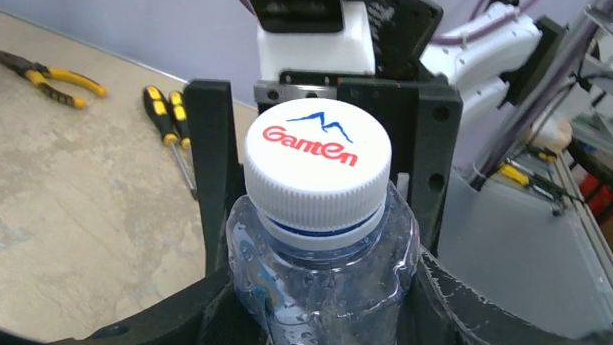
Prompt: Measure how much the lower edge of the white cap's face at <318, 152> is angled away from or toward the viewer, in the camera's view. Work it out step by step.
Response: Normal (right, down, forward): (-0.01, -0.68, -0.74)
Result: 45° toward the viewer

